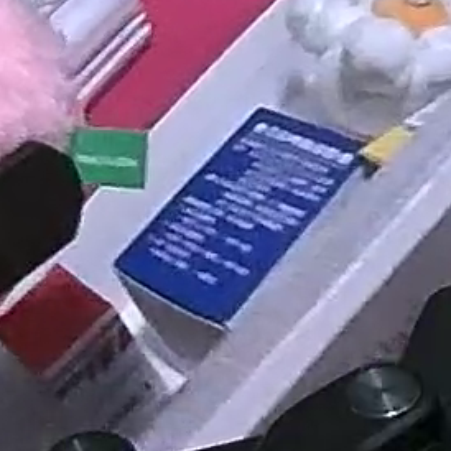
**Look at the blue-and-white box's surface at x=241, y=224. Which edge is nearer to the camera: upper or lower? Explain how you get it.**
Normal (right, down, forward): (-0.31, -0.67, -0.67)
Result: lower

